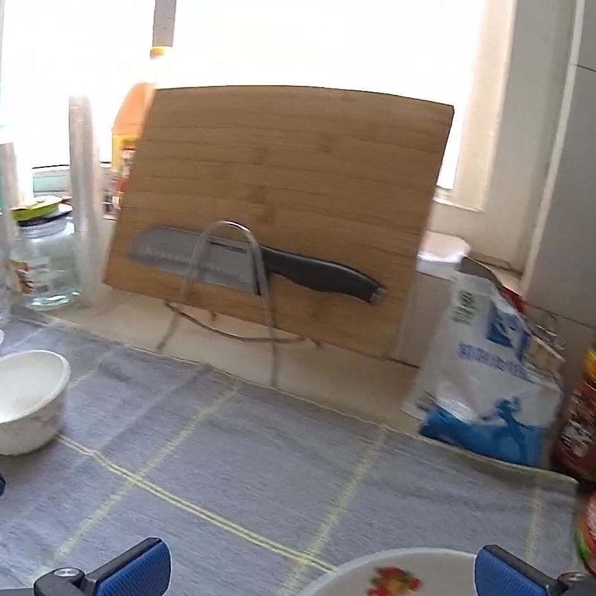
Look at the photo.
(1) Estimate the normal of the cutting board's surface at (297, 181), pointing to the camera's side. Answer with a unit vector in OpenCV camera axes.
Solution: [-0.38, -0.07, -0.92]
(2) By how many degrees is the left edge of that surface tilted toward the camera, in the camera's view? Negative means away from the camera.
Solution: -23
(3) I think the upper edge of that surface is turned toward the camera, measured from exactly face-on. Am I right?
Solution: no
